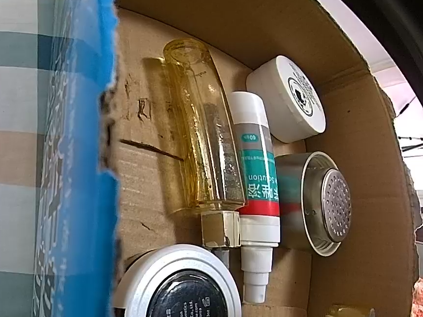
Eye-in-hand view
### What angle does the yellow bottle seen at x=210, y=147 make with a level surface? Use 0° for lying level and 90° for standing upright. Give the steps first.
Ends: upper x=182, y=38; lower x=219, y=260
Axis, lower to upper (right, down, forward): [-0.09, -0.93, 0.36]
Up: [0.65, -0.28, -0.71]
Result: 3 deg.

